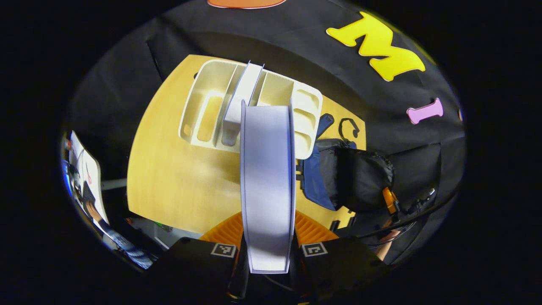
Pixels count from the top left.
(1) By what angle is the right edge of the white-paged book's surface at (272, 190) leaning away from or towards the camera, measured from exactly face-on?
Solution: 1° away from the camera.
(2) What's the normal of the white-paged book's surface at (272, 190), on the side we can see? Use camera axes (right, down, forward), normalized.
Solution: (0.02, -0.06, -1.00)
